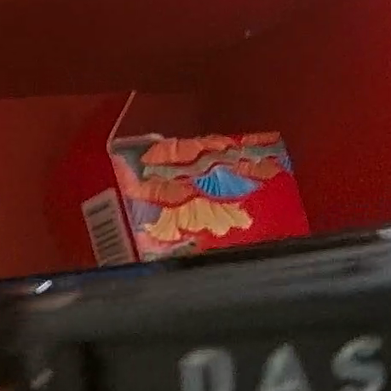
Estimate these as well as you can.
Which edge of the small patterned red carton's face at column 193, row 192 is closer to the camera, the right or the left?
Left.

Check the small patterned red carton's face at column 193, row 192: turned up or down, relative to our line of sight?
Up.

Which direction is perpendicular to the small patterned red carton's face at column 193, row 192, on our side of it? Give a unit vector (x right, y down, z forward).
[0.62, -0.30, -0.72]

